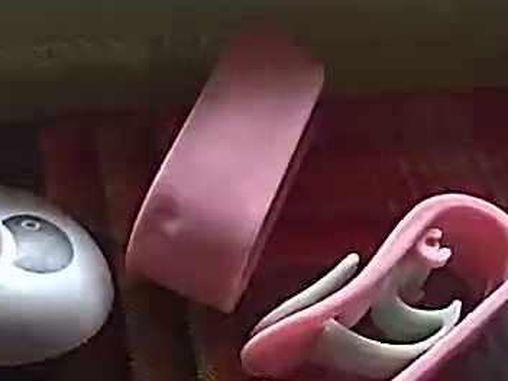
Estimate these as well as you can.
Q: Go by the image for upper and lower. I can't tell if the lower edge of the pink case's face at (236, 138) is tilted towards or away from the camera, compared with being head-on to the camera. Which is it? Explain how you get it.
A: Normal (right, down, forward): x=0.15, y=-0.53, z=-0.84
Result: towards the camera
